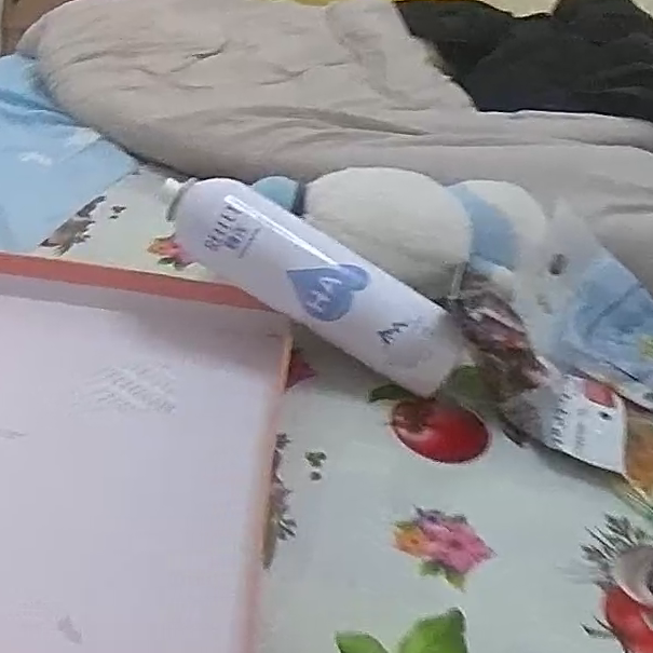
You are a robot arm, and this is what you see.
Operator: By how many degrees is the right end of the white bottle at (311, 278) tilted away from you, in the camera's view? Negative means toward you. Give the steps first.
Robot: Ends: right (460, 368); left (163, 191)
Axis, left to right (right, down, forward): (0.86, 0.51, -0.01)
Result: -3
